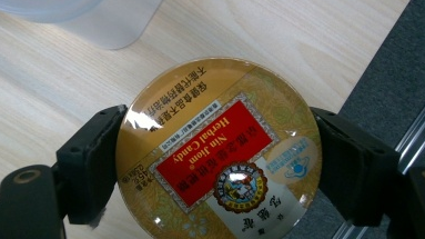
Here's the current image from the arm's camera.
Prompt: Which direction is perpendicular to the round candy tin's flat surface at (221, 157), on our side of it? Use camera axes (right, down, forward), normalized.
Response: (0.08, 0.11, -0.99)

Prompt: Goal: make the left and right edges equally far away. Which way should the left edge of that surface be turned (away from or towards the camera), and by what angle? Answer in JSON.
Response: {"turn": "away", "degrees": 7}

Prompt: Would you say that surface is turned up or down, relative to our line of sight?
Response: down

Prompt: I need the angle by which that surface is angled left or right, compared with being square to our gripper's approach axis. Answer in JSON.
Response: {"direction": "none", "degrees": 0}

